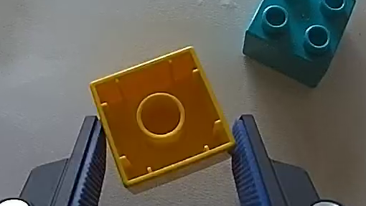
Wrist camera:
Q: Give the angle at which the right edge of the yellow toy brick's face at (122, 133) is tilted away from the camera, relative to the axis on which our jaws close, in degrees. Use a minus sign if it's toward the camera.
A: -4
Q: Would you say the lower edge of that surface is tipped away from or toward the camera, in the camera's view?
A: Toward.
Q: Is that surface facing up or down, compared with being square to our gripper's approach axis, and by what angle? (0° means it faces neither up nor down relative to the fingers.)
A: Up by 38 degrees.
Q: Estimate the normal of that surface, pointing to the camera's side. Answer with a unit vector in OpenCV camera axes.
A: x=-0.02, y=-0.22, z=-0.98
